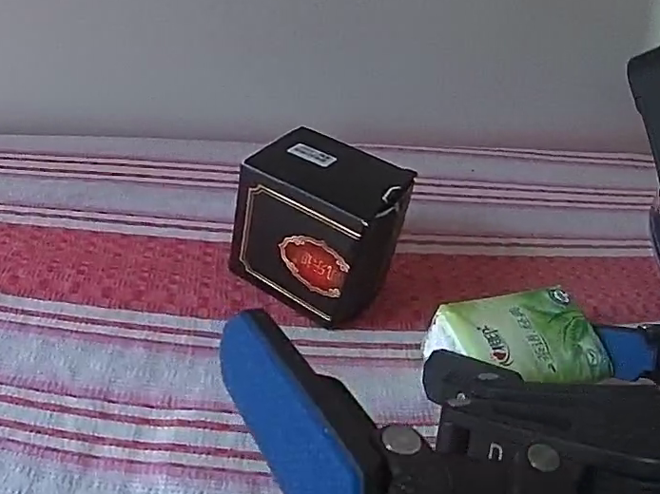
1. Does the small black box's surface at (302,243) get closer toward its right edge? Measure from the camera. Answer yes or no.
yes
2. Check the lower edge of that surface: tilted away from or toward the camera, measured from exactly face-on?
away from the camera
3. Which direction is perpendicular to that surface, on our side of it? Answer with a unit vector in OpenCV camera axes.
(-0.51, 0.41, -0.76)
